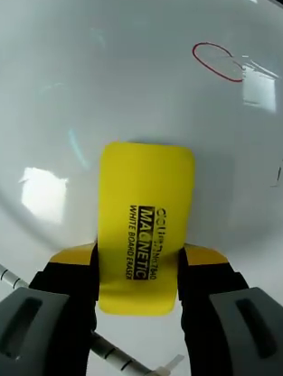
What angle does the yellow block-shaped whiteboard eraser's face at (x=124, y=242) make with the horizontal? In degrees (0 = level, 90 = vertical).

2°.

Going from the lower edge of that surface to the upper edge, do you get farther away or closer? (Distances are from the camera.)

Closer.

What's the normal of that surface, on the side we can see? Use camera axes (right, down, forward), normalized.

(0.07, 0.13, -0.99)

